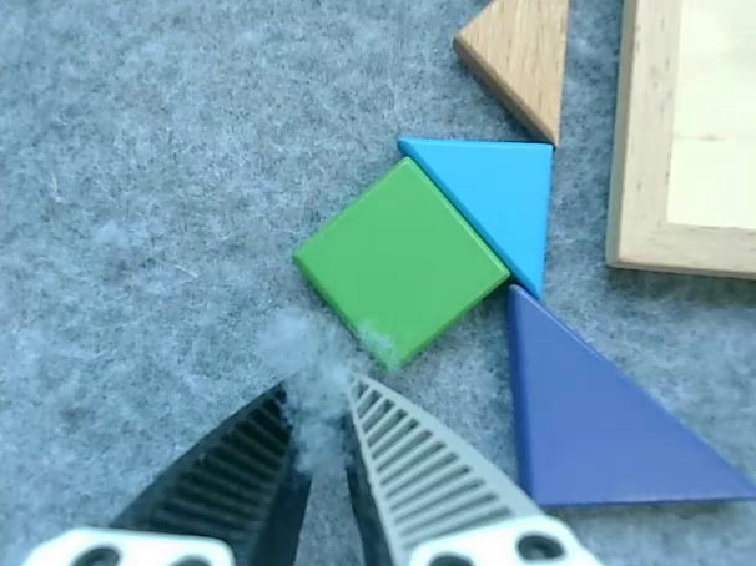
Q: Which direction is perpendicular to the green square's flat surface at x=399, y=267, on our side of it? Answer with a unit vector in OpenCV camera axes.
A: (-0.04, -0.11, -0.99)
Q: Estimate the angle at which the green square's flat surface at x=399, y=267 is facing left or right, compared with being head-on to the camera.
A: 0°
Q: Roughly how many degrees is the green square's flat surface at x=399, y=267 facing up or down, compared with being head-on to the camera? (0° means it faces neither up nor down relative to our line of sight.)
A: 8° up
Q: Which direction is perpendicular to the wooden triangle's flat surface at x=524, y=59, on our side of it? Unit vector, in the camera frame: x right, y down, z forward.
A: (-0.09, -0.02, -1.00)
